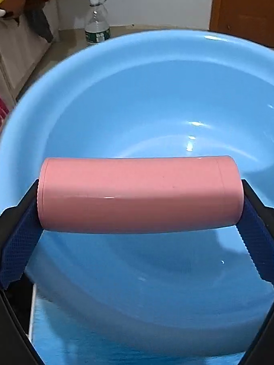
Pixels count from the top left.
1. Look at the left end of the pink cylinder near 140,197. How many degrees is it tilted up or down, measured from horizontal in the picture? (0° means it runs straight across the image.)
1° down
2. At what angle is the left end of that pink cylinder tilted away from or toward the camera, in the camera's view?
2° toward the camera
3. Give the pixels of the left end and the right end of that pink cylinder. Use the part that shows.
37,194 and 243,191
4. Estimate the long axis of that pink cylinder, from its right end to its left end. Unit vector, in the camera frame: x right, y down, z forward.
x=-1.00, y=0.01, z=-0.02
